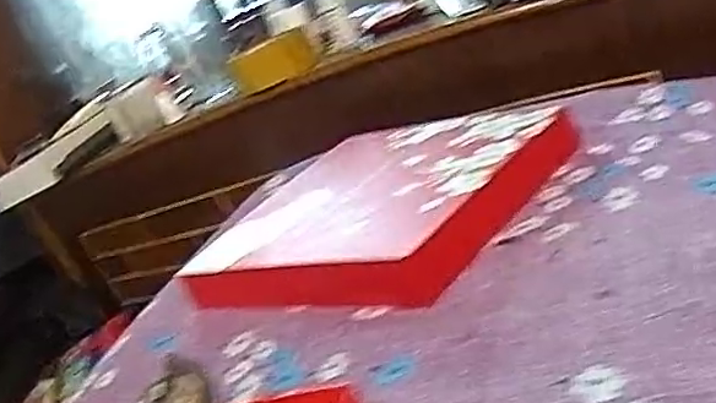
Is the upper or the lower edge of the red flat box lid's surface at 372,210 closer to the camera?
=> the lower edge
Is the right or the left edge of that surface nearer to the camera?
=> the right edge
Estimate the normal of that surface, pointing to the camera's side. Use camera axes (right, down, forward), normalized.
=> x=-0.39, y=-0.86, z=-0.32
